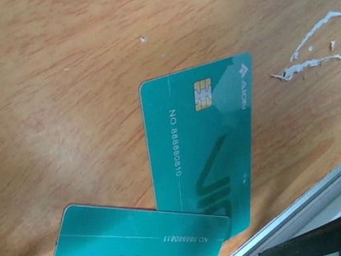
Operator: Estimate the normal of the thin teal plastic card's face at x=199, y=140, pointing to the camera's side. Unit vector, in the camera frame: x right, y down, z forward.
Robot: x=0.61, y=0.18, z=-0.77
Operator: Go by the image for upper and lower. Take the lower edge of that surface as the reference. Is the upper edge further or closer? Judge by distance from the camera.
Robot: Closer.
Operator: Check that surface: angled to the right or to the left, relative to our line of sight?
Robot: To the right.
